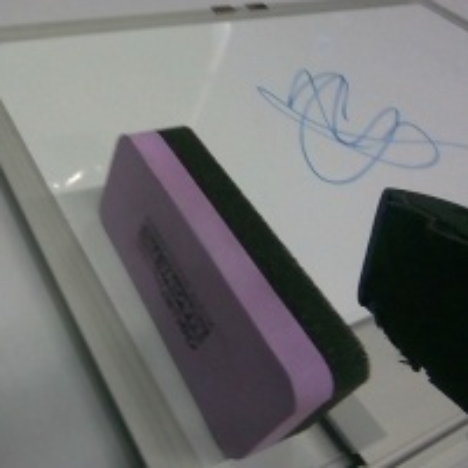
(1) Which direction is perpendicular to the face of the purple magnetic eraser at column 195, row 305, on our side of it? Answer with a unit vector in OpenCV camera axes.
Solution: x=-0.77, y=0.18, z=-0.62
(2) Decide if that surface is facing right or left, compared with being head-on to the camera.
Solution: left
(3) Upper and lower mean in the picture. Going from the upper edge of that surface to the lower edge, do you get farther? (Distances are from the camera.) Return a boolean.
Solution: true
